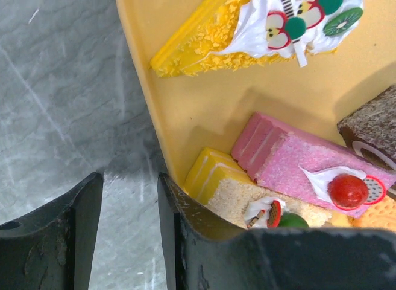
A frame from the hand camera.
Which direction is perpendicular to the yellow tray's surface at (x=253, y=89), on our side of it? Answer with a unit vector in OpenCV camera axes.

x=0.23, y=0.42, z=-0.88

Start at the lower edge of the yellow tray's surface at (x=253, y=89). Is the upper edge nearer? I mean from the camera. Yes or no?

Yes

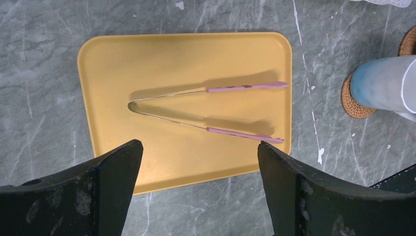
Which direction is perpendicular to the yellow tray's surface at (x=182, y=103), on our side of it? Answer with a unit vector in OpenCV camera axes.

x=0.26, y=0.18, z=-0.95

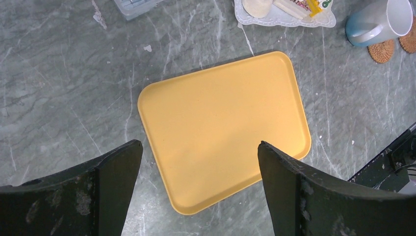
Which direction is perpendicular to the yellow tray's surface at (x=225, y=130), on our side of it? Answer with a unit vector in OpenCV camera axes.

x=0.36, y=-0.01, z=-0.93

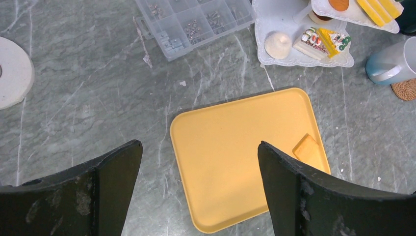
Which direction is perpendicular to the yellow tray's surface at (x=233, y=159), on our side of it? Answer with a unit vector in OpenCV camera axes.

x=0.24, y=-0.13, z=-0.96

